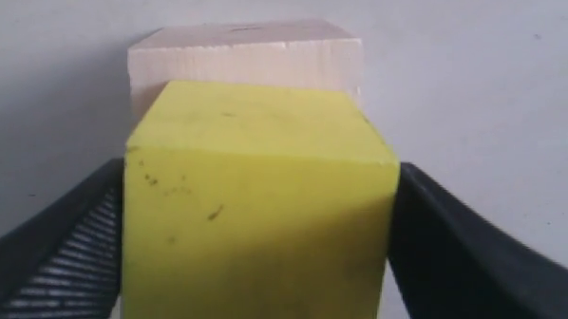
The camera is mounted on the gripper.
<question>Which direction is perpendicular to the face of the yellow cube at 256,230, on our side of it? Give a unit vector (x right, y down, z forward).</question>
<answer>x=0.08, y=0.35, z=-0.93</answer>
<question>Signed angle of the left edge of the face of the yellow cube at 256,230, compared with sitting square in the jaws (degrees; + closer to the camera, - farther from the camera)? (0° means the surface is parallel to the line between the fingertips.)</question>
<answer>2</answer>
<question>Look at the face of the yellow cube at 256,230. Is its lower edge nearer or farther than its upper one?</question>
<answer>Farther</answer>
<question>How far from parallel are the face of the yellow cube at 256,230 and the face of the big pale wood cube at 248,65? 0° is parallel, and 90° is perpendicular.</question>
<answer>1 deg</answer>
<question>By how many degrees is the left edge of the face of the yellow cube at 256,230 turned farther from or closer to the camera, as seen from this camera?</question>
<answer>2 deg closer to the camera</answer>
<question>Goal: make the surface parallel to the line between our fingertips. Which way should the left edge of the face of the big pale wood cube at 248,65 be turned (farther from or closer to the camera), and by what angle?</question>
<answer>Turn it 2 deg farther from the camera</answer>
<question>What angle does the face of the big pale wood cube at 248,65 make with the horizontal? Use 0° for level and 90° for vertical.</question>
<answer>3 deg</answer>
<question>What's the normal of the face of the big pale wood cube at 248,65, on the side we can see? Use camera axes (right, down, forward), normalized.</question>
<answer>x=0.08, y=0.33, z=-0.94</answer>
